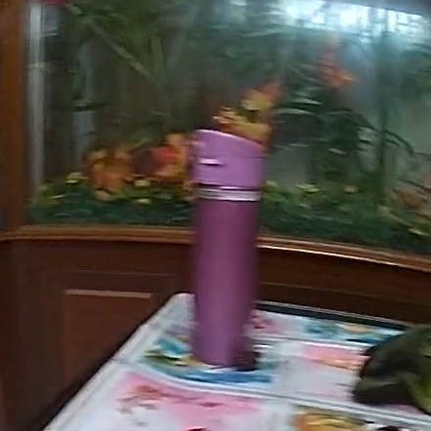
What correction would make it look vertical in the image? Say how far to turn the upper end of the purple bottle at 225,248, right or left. turn it left by 2°
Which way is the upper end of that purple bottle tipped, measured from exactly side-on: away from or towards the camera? towards the camera
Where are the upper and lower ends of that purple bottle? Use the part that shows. 229,130 and 220,366
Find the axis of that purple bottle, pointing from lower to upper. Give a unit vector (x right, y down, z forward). [0.04, -0.99, -0.14]
